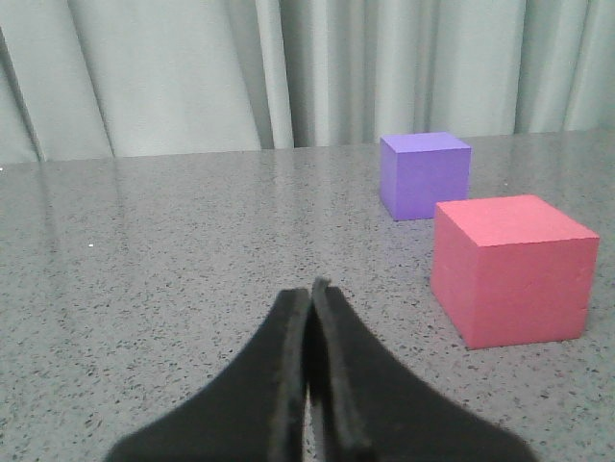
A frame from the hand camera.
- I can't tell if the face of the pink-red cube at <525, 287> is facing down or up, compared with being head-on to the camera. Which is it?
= Down.
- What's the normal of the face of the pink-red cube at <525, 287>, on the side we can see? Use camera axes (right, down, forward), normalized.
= [0.07, 0.41, -0.91]
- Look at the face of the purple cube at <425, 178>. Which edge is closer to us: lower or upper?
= The upper edge.
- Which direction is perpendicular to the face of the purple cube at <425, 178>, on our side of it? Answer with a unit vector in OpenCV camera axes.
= [0.06, 0.42, -0.91]
